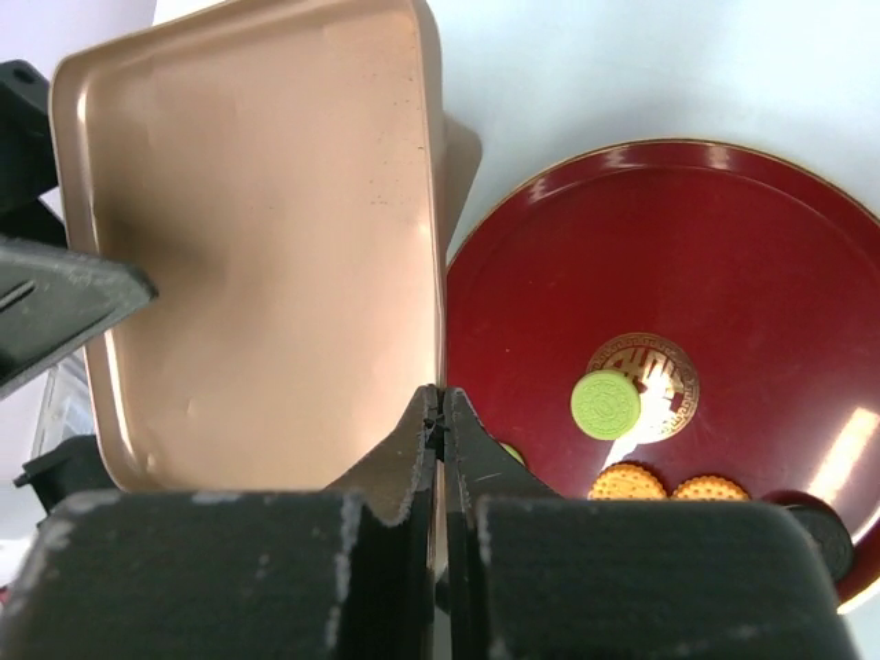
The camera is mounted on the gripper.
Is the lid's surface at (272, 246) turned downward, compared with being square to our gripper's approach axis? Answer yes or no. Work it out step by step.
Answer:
Normal (right, down, forward): (-0.41, 0.20, -0.89)
Fingers: (0.01, -0.77, 0.64)
Result: no
